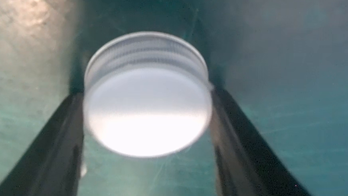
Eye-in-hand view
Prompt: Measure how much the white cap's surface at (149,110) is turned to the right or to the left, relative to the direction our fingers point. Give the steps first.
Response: Normal (right, down, forward): [0.10, 0.70, -0.71]
Fingers: [-0.08, -0.79, 0.61]
Result: right by 1 deg

